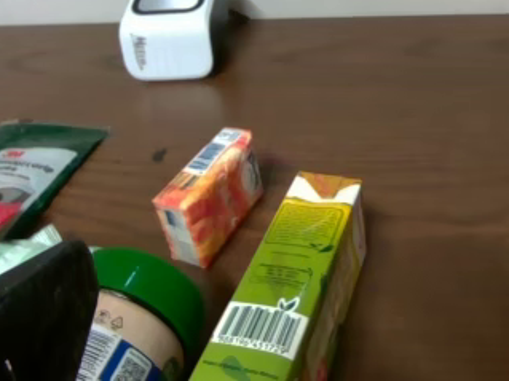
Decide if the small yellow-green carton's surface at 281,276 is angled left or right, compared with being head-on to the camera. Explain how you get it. Normal (right, down, forward): x=-0.17, y=-0.75, z=-0.64
Result: left
